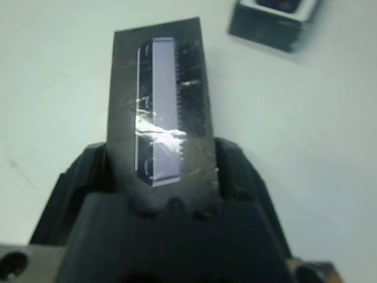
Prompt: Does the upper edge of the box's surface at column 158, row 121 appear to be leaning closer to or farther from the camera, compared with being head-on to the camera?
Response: farther from the camera

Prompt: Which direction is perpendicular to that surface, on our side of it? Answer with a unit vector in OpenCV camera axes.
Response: [-0.03, -0.37, -0.93]

